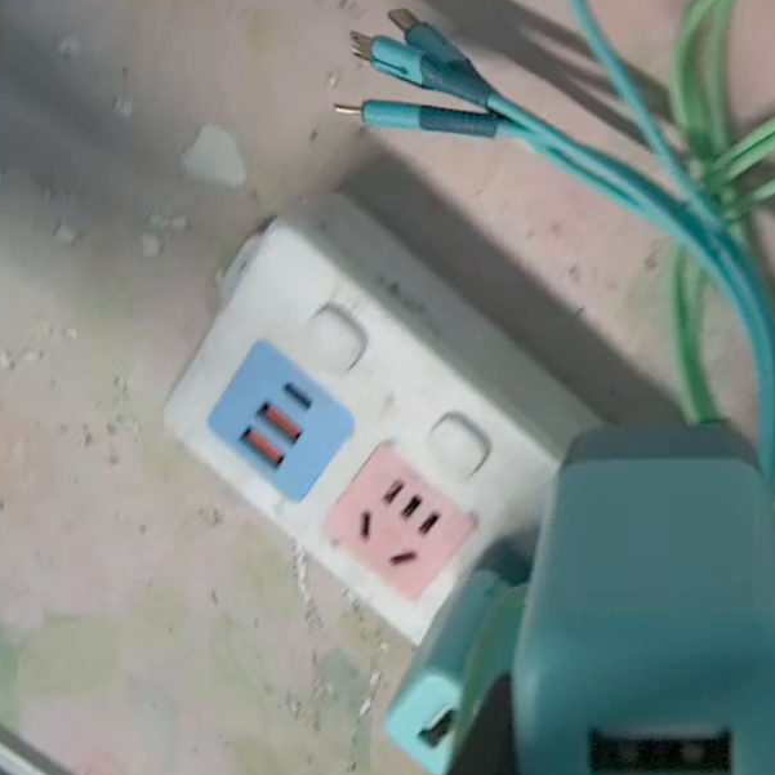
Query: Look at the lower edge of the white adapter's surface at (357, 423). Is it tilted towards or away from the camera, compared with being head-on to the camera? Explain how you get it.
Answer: Normal (right, down, forward): x=-0.44, y=0.42, z=-0.79
Result: Away.
